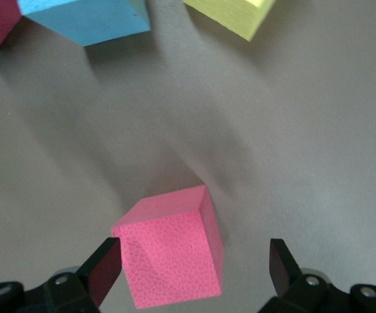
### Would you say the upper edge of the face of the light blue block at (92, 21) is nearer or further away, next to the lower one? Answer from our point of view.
nearer

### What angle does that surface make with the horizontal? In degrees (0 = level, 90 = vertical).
88°

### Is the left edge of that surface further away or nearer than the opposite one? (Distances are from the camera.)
nearer

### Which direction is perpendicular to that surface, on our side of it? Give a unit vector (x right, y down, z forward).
[0.22, 0.97, 0.07]

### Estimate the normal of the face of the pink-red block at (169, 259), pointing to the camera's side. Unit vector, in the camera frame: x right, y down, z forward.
[-0.15, 0.12, -0.98]

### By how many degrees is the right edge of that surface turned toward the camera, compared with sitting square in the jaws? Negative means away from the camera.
4

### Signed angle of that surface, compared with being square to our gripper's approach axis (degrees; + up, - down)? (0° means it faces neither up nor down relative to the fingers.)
-2

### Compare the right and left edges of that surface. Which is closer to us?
right

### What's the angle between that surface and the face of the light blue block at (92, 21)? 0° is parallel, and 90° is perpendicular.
89°

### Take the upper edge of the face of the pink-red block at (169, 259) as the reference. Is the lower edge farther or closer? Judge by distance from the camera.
farther

